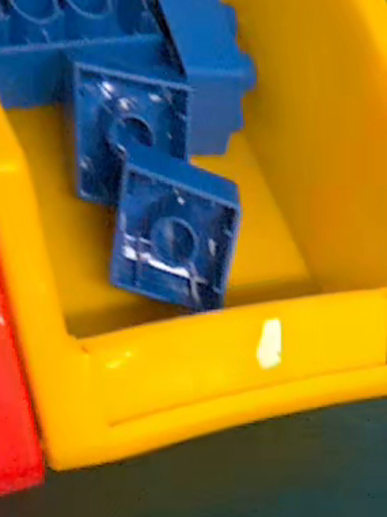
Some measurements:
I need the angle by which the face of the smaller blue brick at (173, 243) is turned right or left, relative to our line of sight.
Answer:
2 degrees right
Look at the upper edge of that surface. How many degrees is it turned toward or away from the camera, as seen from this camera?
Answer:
1 degree toward the camera
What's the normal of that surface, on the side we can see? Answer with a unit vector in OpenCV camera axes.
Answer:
x=0.05, y=0.03, z=-1.00
